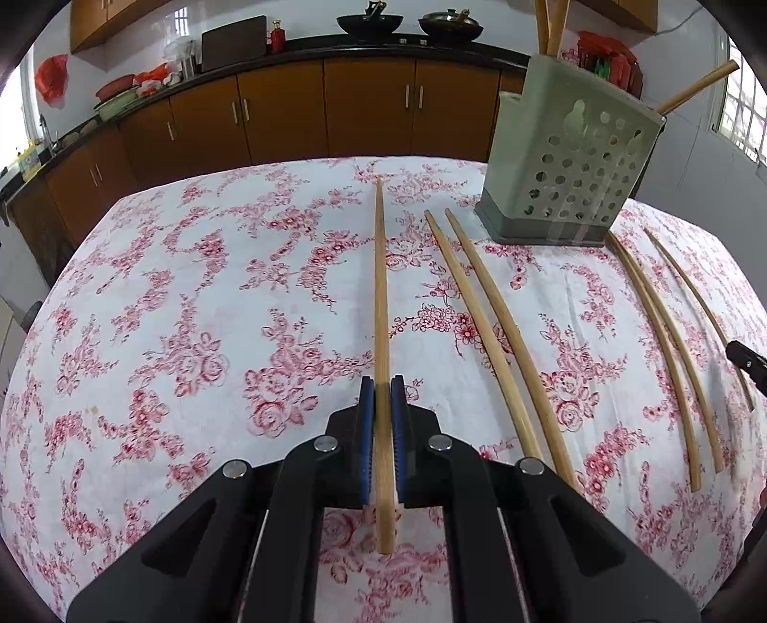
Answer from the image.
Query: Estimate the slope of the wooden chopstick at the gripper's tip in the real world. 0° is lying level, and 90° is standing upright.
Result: 2°
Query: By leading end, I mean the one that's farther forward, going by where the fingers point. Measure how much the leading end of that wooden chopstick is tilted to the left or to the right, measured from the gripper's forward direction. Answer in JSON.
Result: {"direction": "left", "degrees": 1}
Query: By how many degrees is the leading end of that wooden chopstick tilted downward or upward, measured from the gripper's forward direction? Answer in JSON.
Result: {"direction": "up", "degrees": 35}
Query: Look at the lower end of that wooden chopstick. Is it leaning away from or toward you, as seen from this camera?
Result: toward
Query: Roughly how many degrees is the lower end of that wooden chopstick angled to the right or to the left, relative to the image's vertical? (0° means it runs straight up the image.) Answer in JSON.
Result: {"direction": "right", "degrees": 1}
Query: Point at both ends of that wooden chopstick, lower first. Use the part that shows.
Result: (385,554) and (378,177)
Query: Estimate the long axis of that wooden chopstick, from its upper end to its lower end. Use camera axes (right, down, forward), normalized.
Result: (0.02, 0.77, -0.64)
